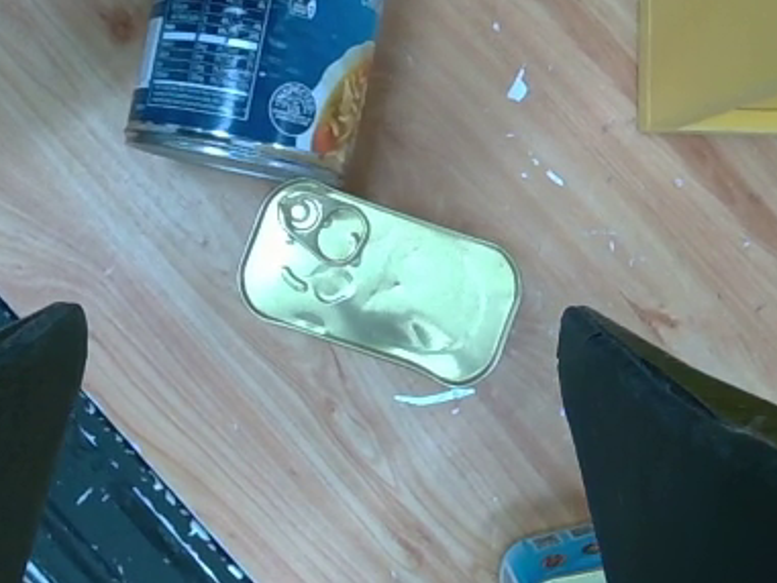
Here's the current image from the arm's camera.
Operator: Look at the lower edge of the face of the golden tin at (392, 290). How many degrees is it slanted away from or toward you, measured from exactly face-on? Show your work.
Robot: Normal (right, down, forward): [0.05, 0.07, -1.00]
Result: away from me by 4 deg
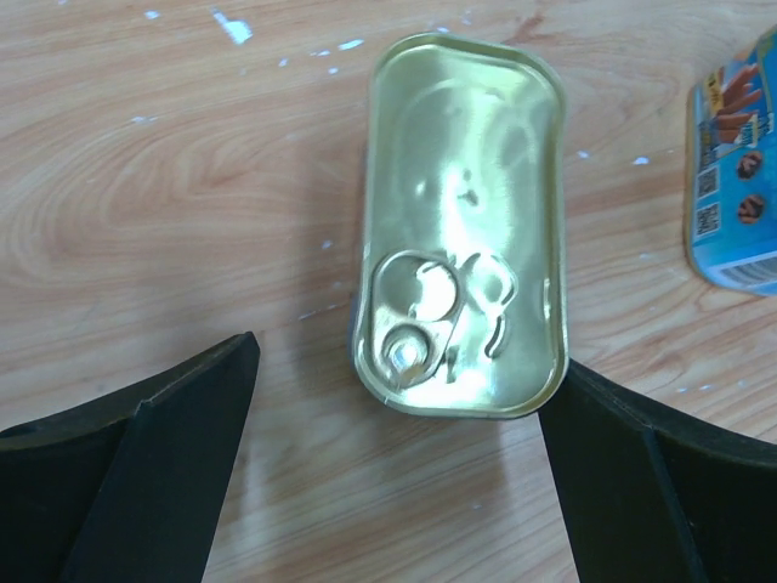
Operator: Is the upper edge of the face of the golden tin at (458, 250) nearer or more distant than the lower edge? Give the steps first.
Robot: Normal (right, down, forward): [0.08, -0.16, -0.98]
Result: more distant
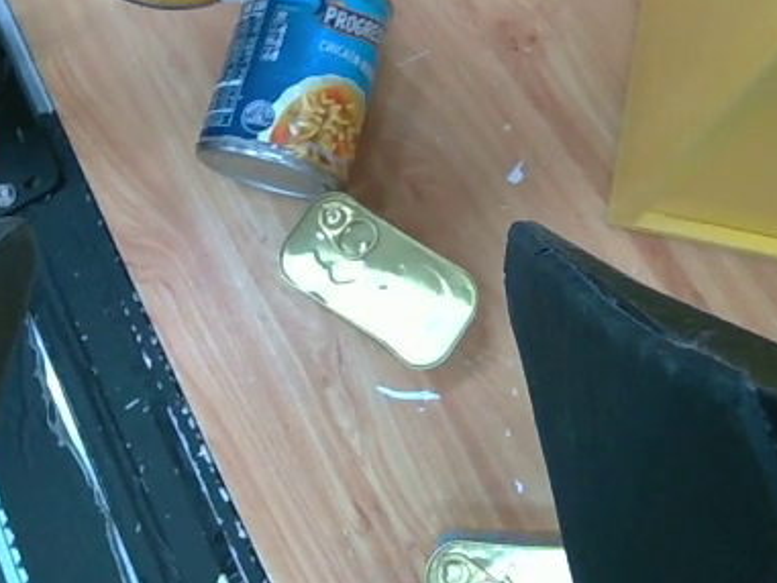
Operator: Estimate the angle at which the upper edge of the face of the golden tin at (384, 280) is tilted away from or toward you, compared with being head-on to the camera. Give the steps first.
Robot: Normal (right, down, forward): [-0.07, -0.10, -0.99]
Result: away from me by 7 deg
